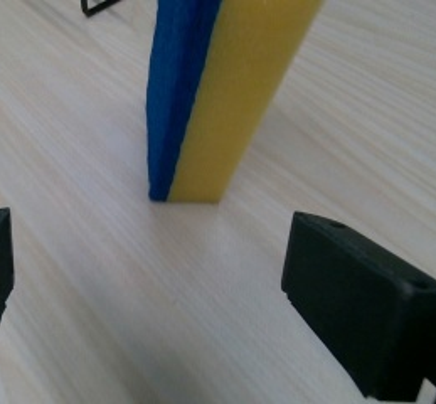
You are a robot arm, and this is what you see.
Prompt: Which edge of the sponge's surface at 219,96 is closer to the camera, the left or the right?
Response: The left edge

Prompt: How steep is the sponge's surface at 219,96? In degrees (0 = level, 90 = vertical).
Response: 88 degrees

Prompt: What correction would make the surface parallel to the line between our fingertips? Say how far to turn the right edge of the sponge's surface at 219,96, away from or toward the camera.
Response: 0 degrees

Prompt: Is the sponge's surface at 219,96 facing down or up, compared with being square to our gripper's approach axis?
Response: Down

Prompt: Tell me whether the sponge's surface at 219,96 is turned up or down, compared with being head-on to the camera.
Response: Down

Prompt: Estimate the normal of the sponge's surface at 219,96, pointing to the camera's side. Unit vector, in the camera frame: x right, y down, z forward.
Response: x=0.14, y=0.86, z=-0.49

